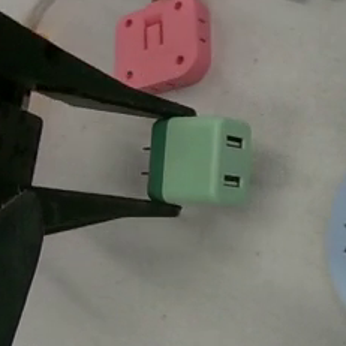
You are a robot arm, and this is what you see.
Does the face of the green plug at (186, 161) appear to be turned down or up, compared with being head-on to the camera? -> up
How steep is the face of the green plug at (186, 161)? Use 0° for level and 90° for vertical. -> 6 degrees
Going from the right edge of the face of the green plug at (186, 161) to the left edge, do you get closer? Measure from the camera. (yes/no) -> no
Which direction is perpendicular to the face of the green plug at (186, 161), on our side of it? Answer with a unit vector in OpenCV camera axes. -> x=-0.68, y=-0.09, z=-0.73
